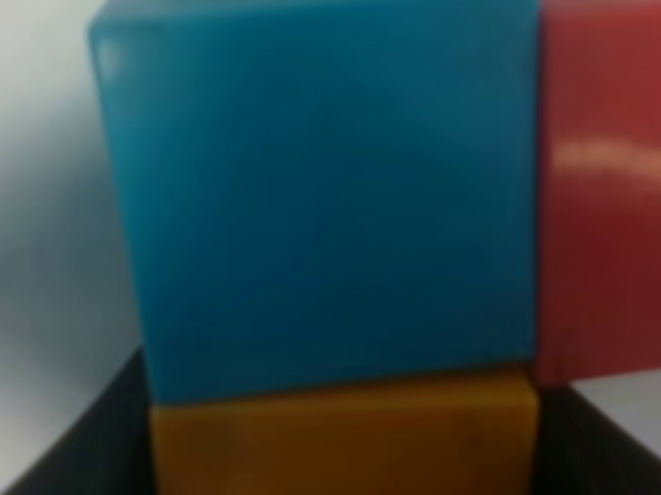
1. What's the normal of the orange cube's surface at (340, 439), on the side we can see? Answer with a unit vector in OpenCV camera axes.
(0.11, 0.43, -0.90)
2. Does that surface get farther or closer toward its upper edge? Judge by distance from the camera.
closer
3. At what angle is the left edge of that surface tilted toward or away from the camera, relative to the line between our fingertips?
2° toward
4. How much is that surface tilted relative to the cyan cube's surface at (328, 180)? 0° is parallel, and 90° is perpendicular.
3°
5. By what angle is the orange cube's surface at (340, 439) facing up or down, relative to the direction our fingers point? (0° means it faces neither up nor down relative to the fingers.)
3° up
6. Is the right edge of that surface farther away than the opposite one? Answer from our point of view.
yes
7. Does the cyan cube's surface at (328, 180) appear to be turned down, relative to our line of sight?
yes
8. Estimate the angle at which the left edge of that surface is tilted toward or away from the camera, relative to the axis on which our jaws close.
4° toward
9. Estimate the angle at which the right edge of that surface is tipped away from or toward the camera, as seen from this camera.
9° away
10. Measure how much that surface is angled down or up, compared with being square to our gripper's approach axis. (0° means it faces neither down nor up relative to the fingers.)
1° up
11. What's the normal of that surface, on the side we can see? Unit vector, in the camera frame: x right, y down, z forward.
(0.14, 0.46, -0.88)
